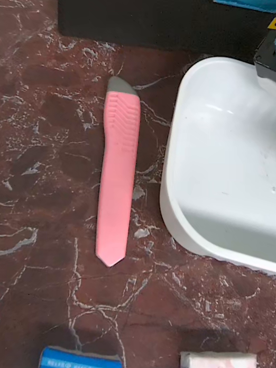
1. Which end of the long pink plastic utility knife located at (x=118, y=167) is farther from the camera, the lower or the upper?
The upper end.
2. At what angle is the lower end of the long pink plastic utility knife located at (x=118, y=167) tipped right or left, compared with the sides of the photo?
Left by 4 deg.
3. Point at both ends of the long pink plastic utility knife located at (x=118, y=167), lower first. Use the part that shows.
(x=110, y=266) and (x=125, y=77)
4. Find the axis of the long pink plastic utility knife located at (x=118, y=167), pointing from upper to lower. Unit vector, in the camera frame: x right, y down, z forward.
[-0.05, 0.97, -0.23]
